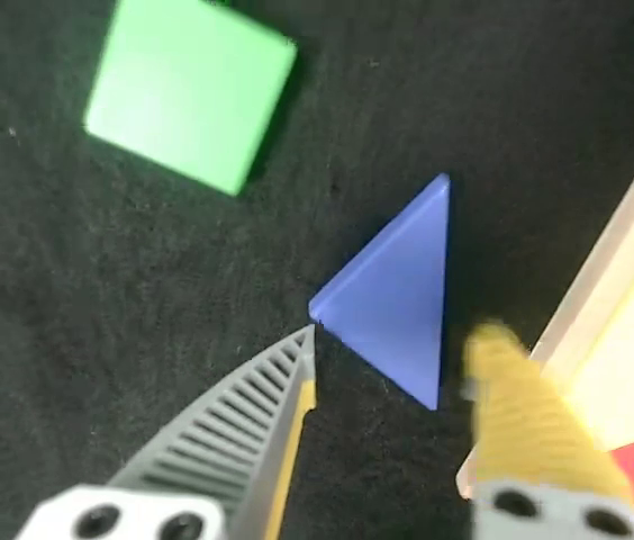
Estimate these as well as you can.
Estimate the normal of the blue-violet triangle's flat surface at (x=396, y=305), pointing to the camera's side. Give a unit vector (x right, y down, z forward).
[0.00, 0.41, -0.91]
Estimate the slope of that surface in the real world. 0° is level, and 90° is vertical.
2 deg.
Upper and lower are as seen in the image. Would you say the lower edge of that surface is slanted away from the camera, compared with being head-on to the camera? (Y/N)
Y
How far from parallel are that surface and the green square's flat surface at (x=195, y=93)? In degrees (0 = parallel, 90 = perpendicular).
3 deg.
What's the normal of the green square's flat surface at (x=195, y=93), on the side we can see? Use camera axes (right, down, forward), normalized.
[-0.04, 0.37, -0.93]
